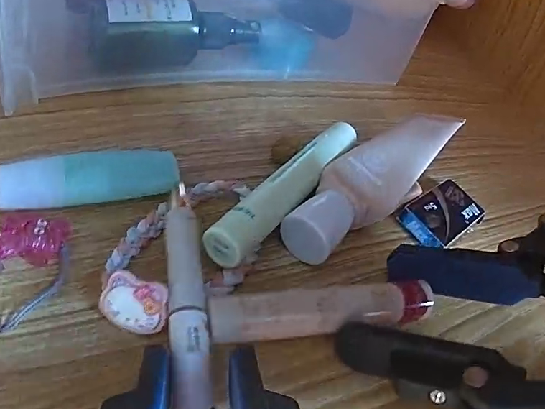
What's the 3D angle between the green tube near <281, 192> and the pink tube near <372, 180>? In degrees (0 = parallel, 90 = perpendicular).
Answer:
9°
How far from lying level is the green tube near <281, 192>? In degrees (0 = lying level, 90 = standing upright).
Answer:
2°
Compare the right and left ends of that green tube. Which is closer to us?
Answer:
Left
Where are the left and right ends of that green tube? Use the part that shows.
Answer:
<213, 260> and <349, 124>
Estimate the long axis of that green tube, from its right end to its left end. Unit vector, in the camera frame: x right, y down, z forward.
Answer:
(-0.53, 0.53, -0.66)
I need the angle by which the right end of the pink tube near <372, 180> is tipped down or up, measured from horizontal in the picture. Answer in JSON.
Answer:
{"direction": "up", "degrees": 40}
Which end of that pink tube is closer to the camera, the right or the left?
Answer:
Left
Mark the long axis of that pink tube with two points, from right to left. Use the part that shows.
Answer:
<455, 110> and <287, 249>
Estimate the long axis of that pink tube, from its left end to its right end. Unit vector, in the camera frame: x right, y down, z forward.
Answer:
(0.64, -0.43, 0.63)
